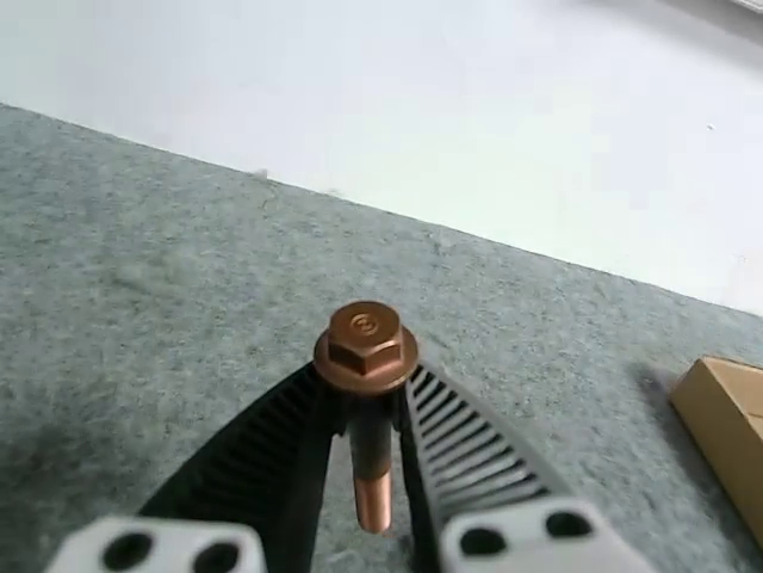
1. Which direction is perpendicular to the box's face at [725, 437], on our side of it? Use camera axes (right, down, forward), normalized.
x=-0.95, y=-0.23, z=-0.19
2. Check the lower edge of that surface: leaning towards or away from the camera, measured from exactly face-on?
Towards the camera
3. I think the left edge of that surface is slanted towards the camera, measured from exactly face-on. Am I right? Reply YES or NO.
NO
